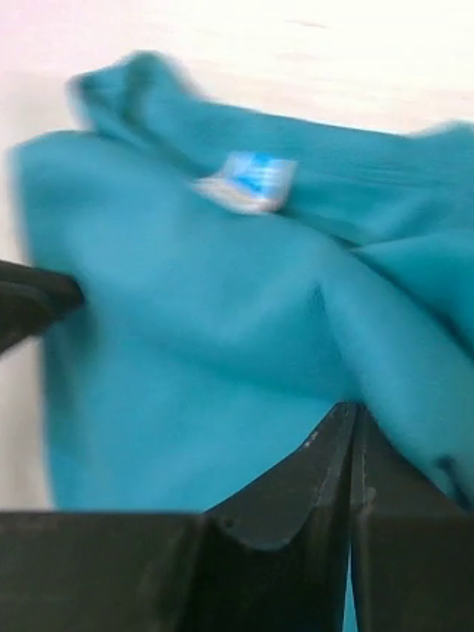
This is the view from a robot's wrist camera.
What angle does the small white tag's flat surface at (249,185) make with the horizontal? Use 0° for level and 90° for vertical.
13 degrees.
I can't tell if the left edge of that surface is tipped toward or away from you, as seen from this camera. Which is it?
Away from me.
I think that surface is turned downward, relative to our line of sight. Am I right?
No.
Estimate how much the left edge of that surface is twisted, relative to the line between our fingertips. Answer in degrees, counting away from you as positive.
37
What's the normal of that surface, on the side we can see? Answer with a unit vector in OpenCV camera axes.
[-0.77, -0.11, -0.62]
